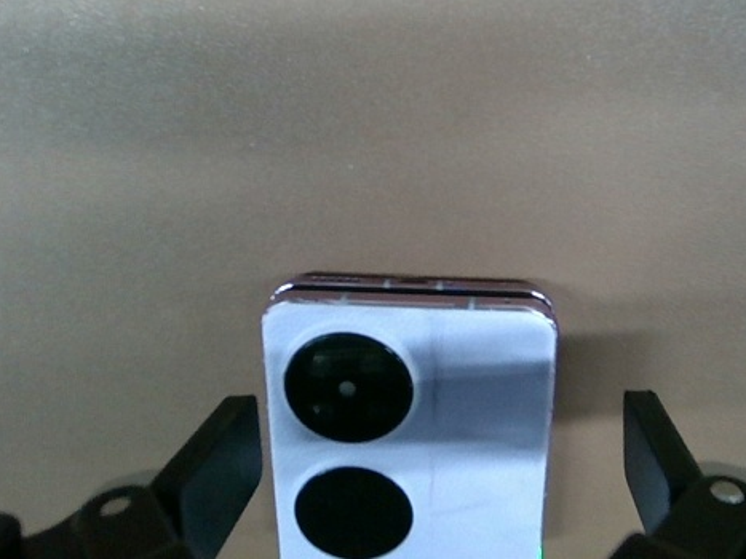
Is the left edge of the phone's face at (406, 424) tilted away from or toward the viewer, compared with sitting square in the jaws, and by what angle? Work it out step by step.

Normal (right, down, forward): (-0.16, 0.41, -0.90)
Line between the fingertips: (0.99, 0.00, -0.17)
Result: 0 deg

